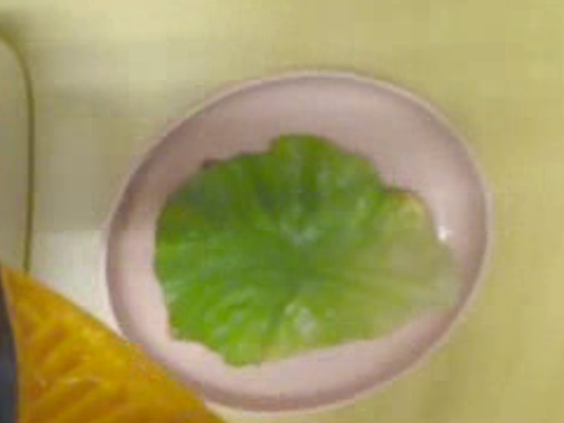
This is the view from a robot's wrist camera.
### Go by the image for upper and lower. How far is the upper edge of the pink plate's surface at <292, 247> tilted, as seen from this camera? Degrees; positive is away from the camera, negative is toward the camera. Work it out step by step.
Normal (right, down, forward): (0.13, 0.07, -0.99)
Result: -7

